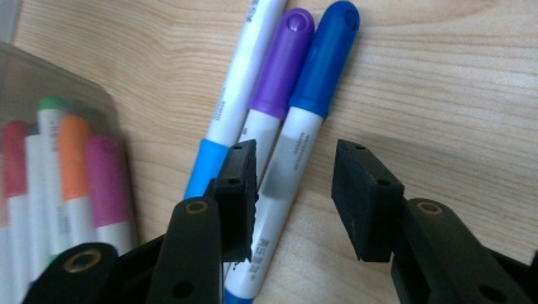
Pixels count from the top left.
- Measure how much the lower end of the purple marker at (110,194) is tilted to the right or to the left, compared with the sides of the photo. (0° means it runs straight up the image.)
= 8 degrees right.
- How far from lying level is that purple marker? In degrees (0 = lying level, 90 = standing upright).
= 0 degrees.
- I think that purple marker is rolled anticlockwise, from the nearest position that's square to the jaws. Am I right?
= Yes.
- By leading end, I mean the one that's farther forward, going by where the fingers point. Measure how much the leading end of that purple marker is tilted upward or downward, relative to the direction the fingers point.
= 62 degrees up.
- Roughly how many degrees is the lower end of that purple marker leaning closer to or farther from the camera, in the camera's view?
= 7 degrees closer.
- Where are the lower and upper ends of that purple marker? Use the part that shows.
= (118,255) and (102,135)
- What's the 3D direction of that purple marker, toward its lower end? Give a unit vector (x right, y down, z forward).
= [0.22, 0.96, -0.16]
